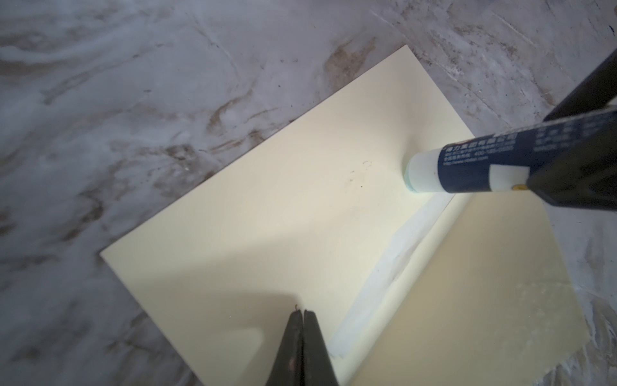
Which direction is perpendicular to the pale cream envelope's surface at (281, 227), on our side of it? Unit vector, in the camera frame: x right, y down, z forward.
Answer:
[0.32, -0.26, -0.91]
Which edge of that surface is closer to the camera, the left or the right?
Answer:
the left edge
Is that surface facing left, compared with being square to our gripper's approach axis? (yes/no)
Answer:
no
